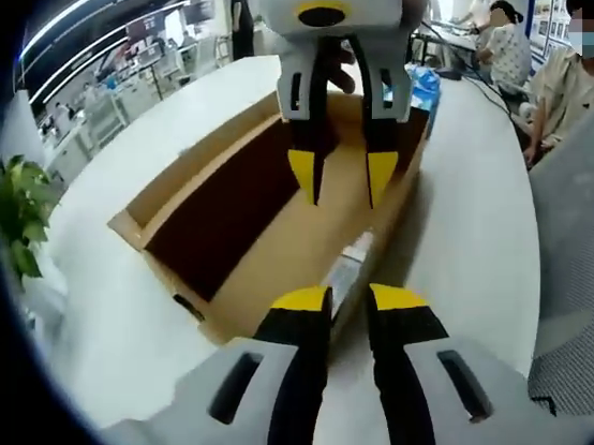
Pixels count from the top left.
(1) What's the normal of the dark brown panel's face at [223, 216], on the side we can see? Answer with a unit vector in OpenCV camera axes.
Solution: x=0.80, y=0.26, z=-0.54
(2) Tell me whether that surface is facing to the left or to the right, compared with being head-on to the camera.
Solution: To the right.
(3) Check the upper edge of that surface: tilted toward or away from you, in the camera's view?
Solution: Toward me.
